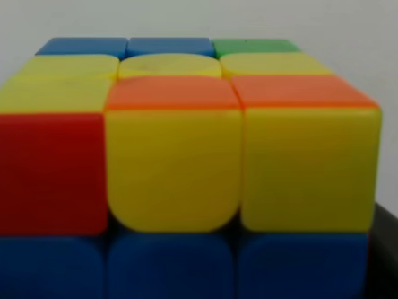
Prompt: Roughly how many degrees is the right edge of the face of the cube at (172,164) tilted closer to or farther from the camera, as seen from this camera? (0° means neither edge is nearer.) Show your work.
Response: Normal (right, down, forward): (0.06, 0.34, -0.94)
Result: Farther from the camera by 1 degree.

